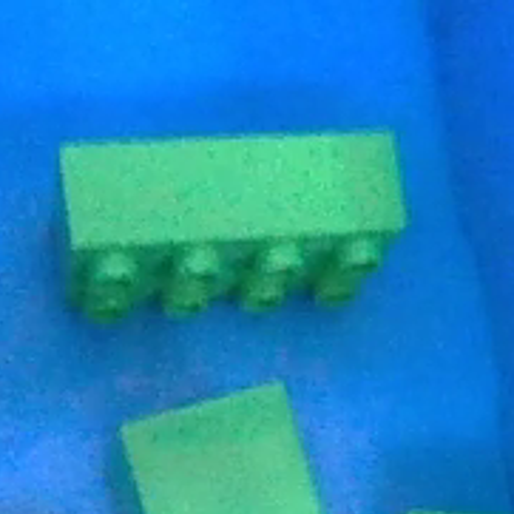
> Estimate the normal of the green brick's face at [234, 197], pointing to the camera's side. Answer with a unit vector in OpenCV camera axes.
[0.21, -0.37, -0.90]
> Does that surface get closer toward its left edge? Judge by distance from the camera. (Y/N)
Y
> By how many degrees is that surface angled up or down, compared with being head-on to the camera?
up by 25°
